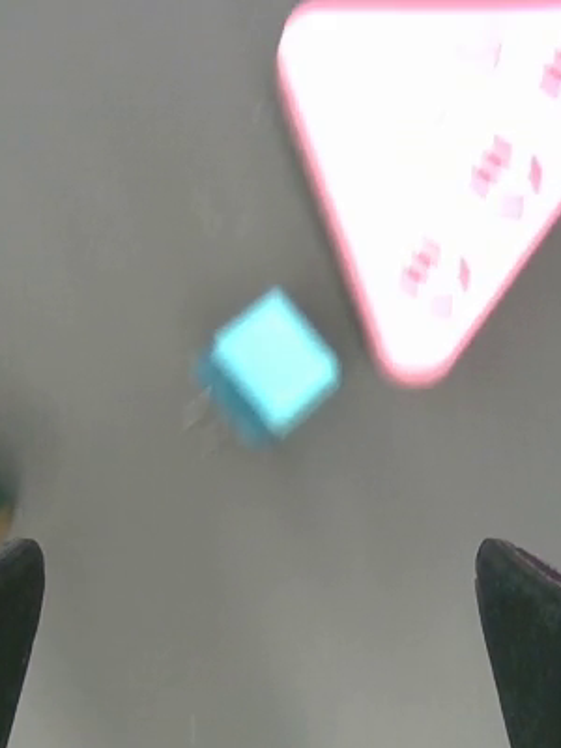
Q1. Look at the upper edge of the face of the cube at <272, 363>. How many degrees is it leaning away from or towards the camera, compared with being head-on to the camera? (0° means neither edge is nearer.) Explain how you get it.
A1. Normal (right, down, forward): [-0.02, -0.10, -1.00]
Result: Away by 6°

